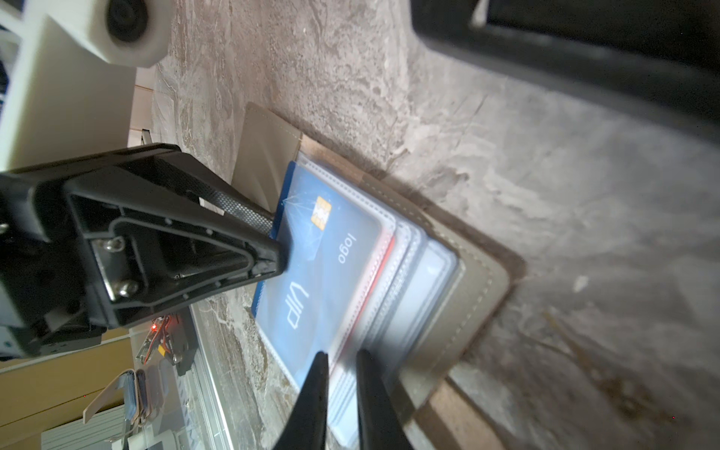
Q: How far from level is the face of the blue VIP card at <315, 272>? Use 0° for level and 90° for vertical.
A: 0 degrees
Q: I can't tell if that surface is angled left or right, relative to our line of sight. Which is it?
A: Left
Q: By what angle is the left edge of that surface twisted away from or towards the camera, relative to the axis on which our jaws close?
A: 44 degrees away from the camera
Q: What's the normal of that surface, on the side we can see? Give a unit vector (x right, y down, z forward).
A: x=-0.64, y=0.04, z=-0.77
